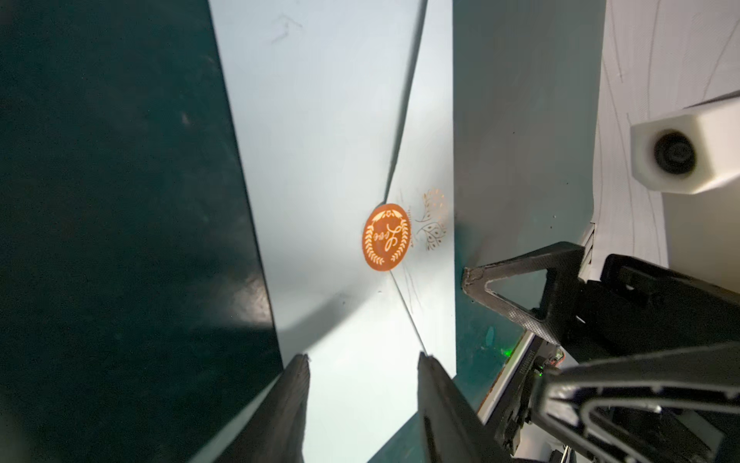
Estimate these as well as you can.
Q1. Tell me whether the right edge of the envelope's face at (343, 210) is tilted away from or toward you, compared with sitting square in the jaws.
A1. away

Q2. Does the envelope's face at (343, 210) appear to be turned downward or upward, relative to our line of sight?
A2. down

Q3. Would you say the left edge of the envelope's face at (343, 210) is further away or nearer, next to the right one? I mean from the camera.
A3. nearer

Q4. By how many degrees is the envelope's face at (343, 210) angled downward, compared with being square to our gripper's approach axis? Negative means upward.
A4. -15

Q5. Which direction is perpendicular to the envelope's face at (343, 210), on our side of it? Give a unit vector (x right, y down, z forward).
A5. (0.65, 0.18, -0.74)

